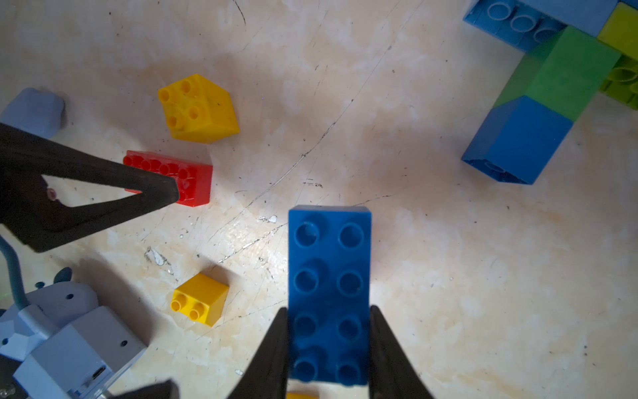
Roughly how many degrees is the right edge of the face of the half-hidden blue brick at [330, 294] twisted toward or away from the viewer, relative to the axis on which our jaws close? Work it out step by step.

Normal (right, down, forward): x=-0.08, y=0.05, z=-1.00
Line between the fingertips: x=1.00, y=0.01, z=-0.01
Result: 4° toward

